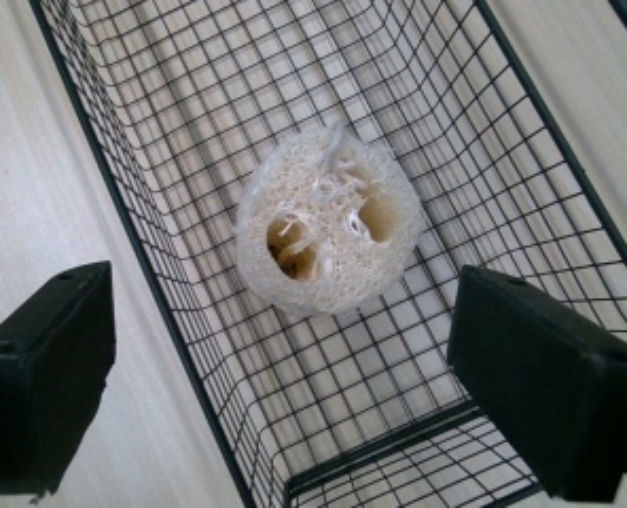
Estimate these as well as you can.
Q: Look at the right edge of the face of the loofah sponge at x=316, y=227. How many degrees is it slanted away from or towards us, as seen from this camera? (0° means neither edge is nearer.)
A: 12° away
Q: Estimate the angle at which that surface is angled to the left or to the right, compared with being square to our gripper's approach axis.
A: 2° right
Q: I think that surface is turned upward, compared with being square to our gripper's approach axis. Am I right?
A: yes
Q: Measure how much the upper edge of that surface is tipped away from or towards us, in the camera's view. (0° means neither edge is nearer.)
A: 2° towards
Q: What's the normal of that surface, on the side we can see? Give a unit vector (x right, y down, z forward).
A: [0.21, 0.09, -0.97]
